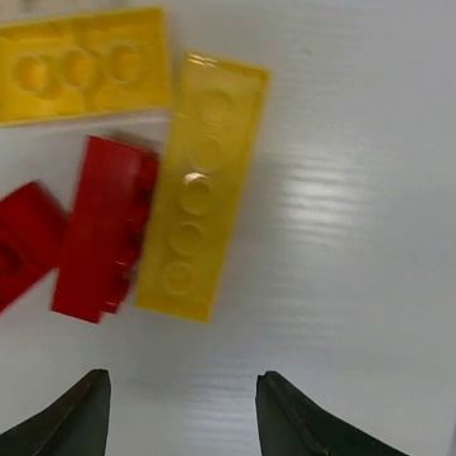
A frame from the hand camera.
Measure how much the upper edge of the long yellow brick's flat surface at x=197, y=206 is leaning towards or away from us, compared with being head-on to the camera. 5° towards us.
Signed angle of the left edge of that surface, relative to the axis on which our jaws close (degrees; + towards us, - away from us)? -2
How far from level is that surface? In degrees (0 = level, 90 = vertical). 2°.
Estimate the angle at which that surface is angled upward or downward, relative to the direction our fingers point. 32° upward.
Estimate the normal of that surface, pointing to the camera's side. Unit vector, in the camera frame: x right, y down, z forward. [0.04, 0.13, -0.99]
